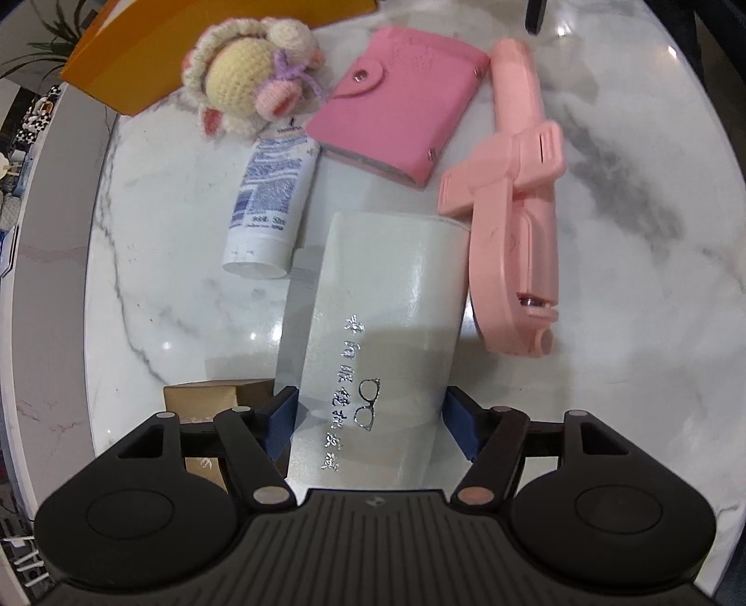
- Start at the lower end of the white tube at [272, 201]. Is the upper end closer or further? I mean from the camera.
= further
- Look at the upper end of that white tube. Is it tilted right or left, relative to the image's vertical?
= right
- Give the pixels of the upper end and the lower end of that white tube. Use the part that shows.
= [296, 124] and [253, 279]
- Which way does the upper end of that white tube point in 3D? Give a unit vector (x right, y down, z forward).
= x=0.12, y=-0.96, z=0.23
